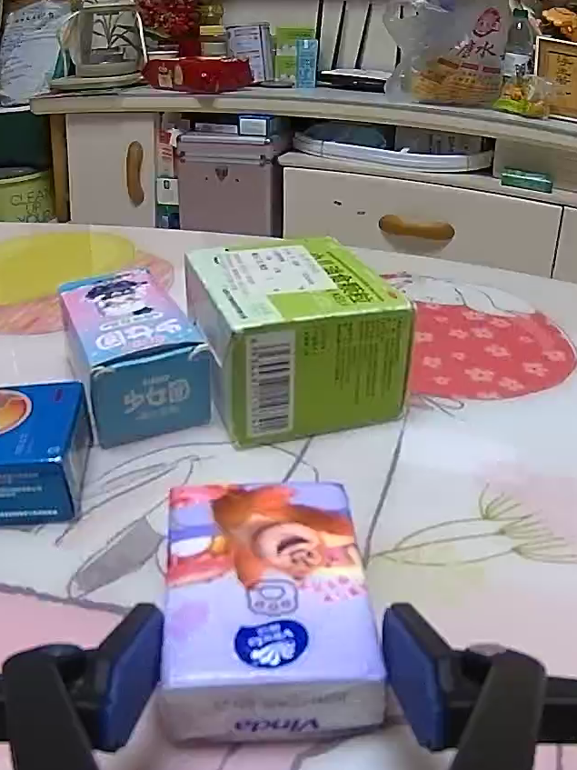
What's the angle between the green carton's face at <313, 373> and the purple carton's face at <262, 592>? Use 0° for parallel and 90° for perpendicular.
88 deg
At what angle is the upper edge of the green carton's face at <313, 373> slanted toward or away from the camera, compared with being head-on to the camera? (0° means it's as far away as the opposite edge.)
toward the camera by 31 deg
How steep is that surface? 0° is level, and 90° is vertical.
89 deg
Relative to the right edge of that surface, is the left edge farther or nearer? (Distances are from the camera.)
nearer
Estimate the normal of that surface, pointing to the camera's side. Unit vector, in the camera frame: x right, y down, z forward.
[0.32, 0.50, -0.81]
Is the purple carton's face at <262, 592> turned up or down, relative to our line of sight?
up
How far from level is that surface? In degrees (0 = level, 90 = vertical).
3 deg
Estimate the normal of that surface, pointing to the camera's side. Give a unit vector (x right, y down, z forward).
[0.01, -0.83, -0.56]
